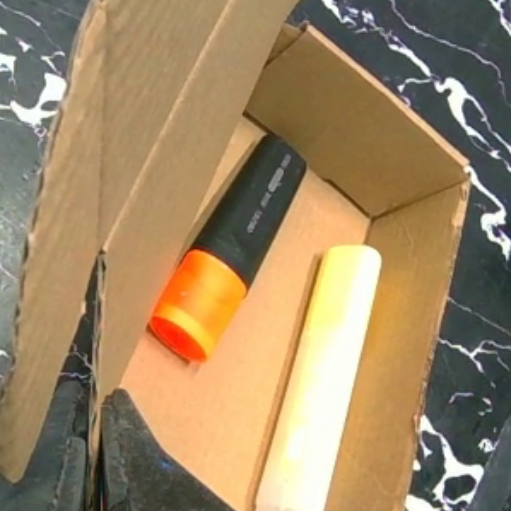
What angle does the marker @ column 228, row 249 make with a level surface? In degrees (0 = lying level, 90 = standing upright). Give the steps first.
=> Ends: upper column 286, row 142; lower column 172, row 351
Axis, lower to upper (right, down, forward): x=0.36, y=-0.71, z=0.61
Up: x=0.47, y=-0.33, z=-0.82
Result: 5°
